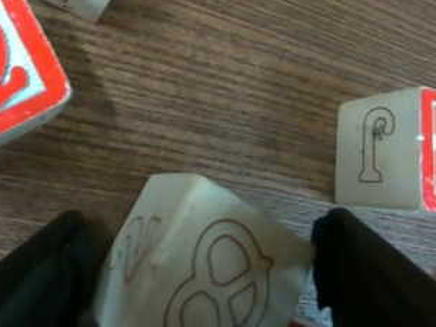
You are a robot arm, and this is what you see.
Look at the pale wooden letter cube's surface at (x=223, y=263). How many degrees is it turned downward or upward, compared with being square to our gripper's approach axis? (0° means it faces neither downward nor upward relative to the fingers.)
38 deg up

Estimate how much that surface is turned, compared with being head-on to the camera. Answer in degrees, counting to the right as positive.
22

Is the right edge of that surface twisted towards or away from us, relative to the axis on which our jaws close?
Away

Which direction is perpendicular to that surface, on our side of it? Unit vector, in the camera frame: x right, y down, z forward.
(0.36, -0.01, -0.93)

